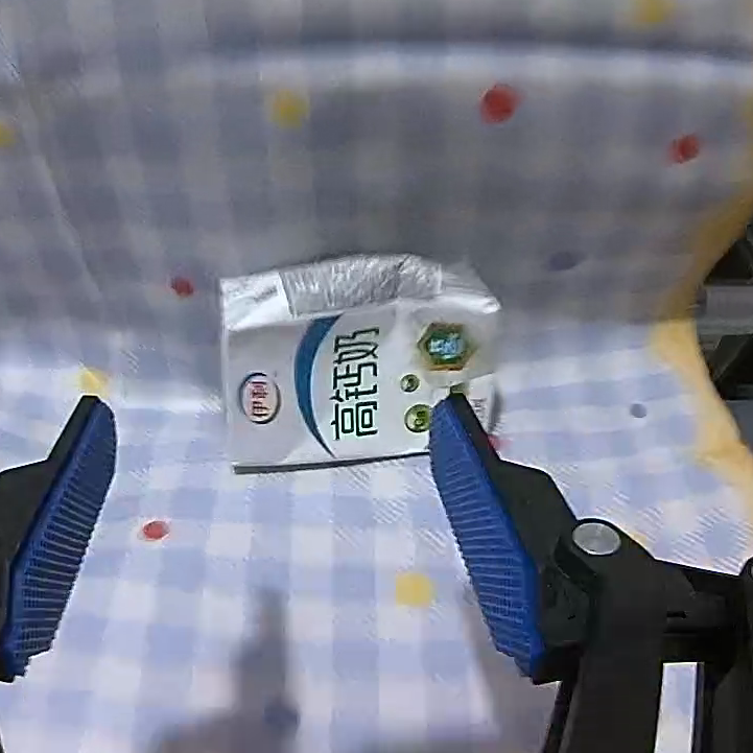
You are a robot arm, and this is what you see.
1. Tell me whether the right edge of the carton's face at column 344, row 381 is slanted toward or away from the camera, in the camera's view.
away from the camera
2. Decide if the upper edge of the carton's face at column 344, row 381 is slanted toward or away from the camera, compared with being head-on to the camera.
toward the camera
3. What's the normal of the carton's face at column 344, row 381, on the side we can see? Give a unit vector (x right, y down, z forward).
x=0.28, y=0.44, z=-0.85
